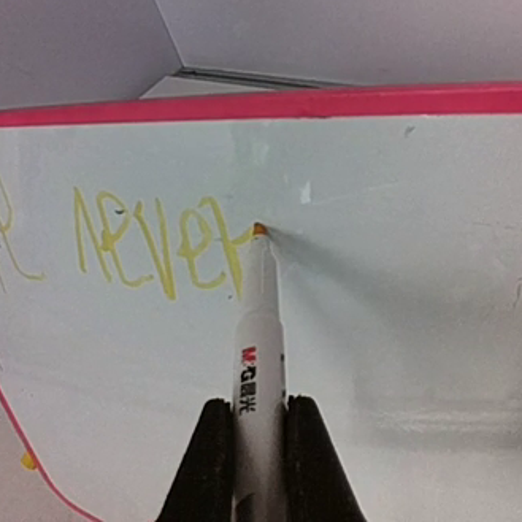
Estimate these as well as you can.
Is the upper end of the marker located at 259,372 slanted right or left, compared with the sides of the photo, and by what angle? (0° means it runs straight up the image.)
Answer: 0°
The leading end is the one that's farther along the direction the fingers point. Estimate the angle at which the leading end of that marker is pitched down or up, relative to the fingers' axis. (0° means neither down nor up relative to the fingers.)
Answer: down by 5°
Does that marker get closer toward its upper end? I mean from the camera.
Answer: no
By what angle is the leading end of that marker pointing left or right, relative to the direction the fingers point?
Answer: 0°
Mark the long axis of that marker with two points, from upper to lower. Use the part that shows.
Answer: 260,224 and 259,521
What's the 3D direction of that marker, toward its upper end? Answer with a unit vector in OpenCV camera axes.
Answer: (0.00, -0.56, 0.83)
